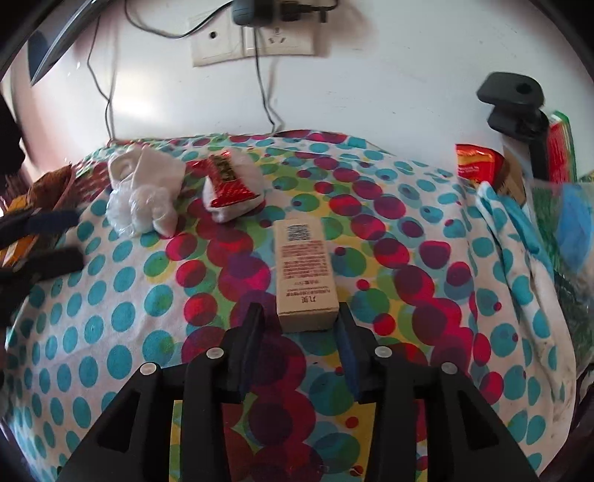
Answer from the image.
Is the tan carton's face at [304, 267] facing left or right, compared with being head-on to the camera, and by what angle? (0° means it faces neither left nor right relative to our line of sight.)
0 deg
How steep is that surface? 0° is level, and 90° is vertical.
4 deg
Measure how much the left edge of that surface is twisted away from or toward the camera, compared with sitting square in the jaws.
2 deg away
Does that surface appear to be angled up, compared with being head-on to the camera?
Yep
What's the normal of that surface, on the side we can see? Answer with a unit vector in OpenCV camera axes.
[-0.03, -0.60, -0.80]
